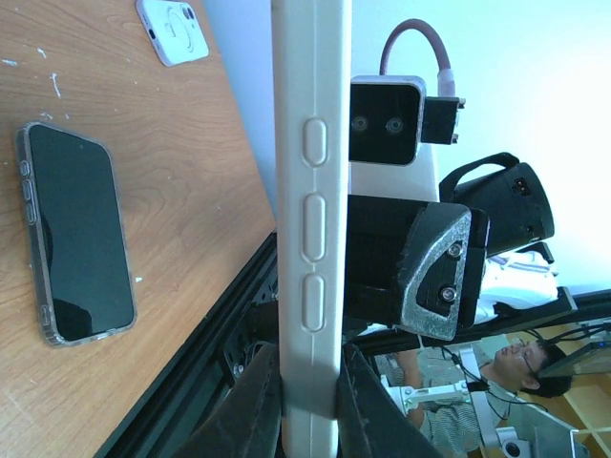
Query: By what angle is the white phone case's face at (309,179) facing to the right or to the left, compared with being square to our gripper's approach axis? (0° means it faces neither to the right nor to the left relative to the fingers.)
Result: left by 2 degrees
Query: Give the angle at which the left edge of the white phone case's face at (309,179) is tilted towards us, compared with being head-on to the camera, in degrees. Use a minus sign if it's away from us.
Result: -2
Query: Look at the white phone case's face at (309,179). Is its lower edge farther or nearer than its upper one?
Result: farther
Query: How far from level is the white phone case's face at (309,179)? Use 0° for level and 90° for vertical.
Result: 84 degrees
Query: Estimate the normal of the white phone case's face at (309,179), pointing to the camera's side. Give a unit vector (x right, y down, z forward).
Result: [-0.05, 0.29, -0.96]
